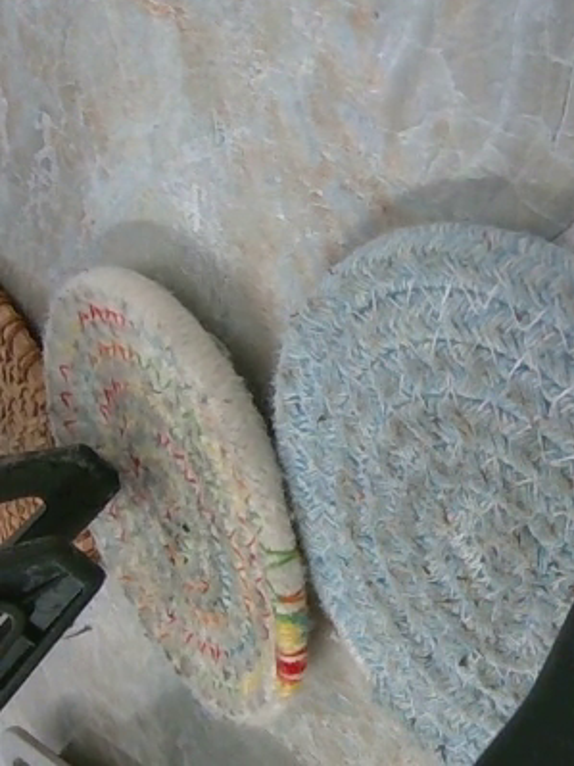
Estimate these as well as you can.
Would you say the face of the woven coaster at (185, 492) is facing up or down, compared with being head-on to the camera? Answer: down
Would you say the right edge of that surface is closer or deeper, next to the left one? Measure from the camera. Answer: closer
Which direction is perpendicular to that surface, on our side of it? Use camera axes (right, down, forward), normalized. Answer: (-0.84, 0.30, -0.46)
